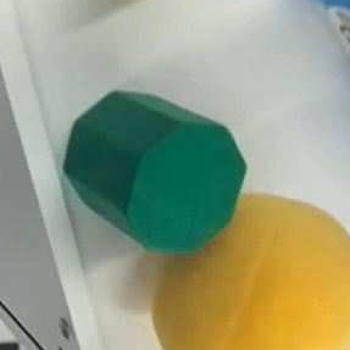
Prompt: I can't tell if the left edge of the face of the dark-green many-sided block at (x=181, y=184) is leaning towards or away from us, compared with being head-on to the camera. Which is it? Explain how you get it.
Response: Normal (right, down, forward): (0.49, 0.29, -0.82)
Result: Towards.

